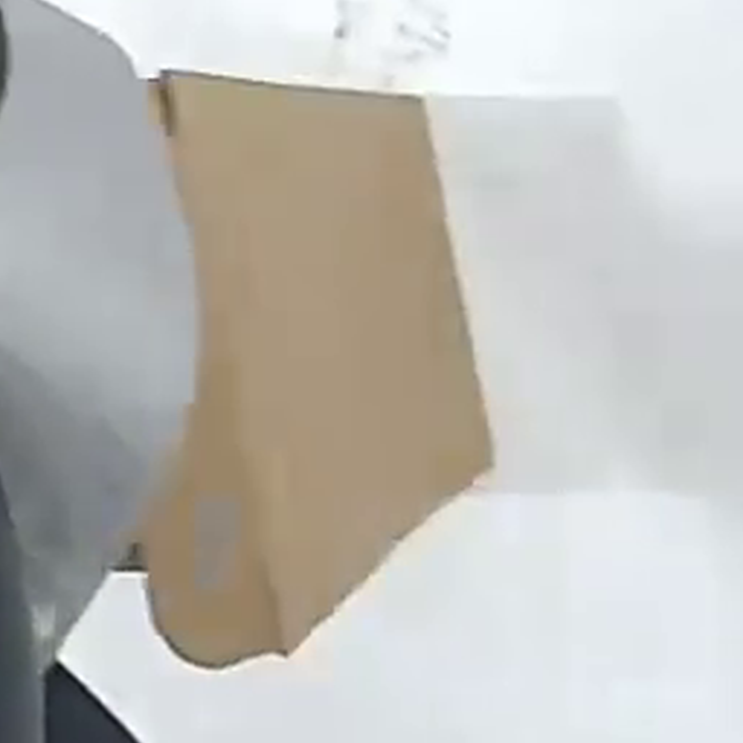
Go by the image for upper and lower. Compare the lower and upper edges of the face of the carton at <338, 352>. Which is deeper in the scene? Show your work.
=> Normal (right, down, forward): x=0.96, y=-0.11, z=-0.26
Result: upper
